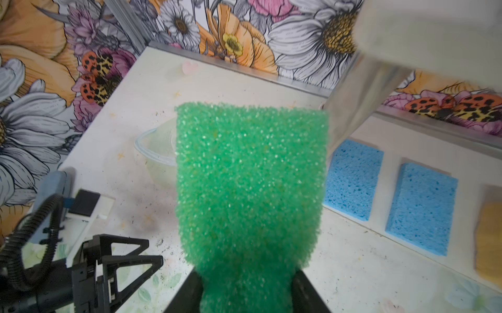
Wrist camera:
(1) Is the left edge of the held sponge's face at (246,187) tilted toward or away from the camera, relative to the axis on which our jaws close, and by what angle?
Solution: away by 2°
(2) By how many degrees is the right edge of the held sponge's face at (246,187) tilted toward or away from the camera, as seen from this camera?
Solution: toward by 1°
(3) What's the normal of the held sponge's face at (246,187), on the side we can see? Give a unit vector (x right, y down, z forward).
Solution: [0.00, -0.01, -1.00]
